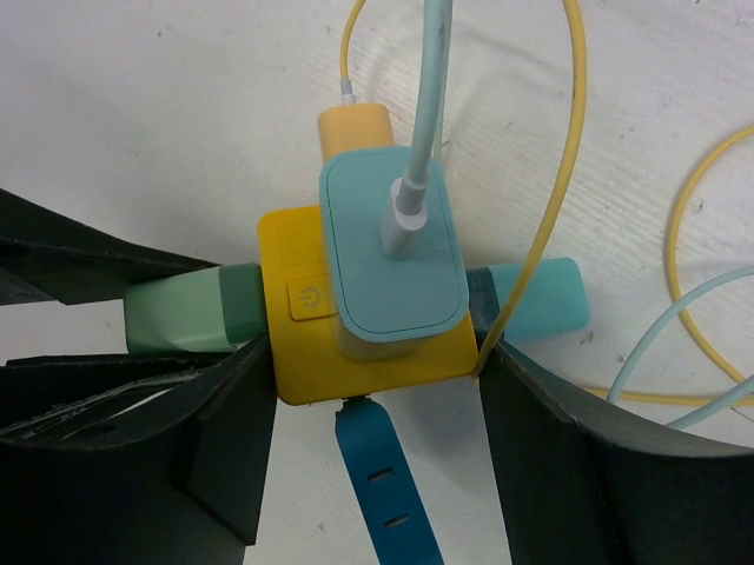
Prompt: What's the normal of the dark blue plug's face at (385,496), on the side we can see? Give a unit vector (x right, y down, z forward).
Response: [0.02, -0.22, -0.98]

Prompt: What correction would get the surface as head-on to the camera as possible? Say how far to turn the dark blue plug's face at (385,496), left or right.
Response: turn it left by 2°

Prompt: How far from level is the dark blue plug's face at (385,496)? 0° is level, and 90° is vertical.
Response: 26°

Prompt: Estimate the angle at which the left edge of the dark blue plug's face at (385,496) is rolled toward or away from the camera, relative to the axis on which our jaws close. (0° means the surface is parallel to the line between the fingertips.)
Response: toward by 2°

